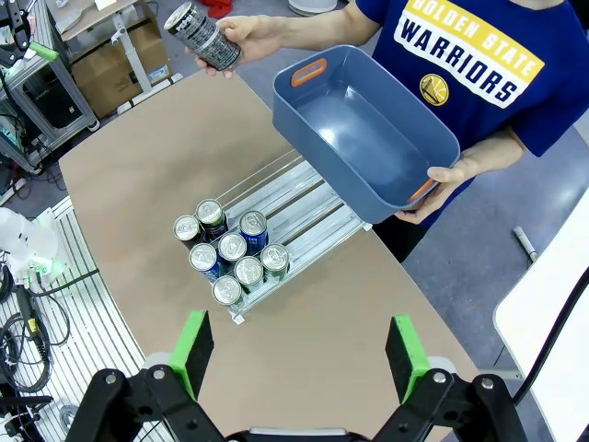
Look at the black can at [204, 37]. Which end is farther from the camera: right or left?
right
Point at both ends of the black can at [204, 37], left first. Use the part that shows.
[174, 12] and [234, 63]
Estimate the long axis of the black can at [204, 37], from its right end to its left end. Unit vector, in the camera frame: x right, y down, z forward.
(-0.47, -0.22, -0.85)
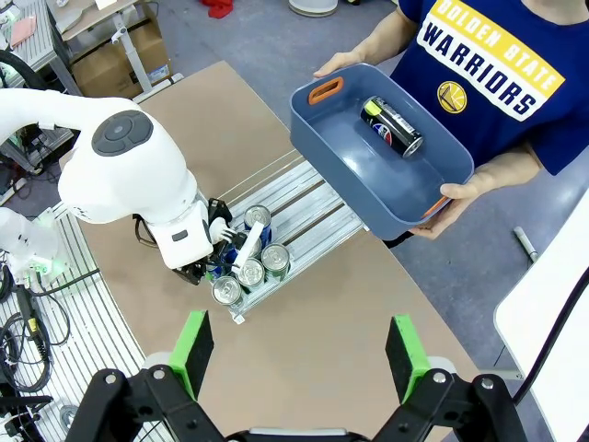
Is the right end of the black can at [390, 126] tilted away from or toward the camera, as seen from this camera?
toward
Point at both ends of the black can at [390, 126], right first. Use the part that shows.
[415, 150] and [365, 102]
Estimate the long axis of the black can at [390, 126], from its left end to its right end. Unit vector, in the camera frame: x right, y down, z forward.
(0.59, 0.75, -0.29)
